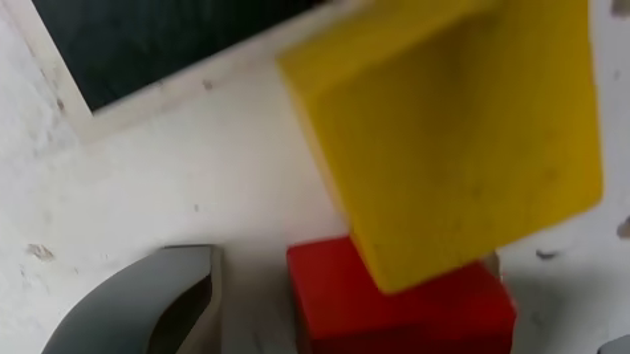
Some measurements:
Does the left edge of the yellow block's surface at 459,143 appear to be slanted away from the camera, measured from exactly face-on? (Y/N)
N
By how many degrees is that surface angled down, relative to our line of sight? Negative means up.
17
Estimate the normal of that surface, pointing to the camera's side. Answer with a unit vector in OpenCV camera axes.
(0.19, 0.30, -0.93)
